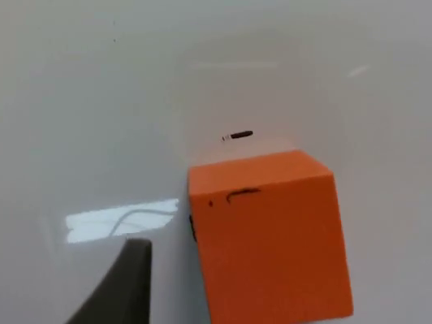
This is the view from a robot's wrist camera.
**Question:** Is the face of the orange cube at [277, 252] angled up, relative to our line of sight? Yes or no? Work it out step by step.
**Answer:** Normal (right, down, forward): [0.05, 0.14, -0.99]
Result: no

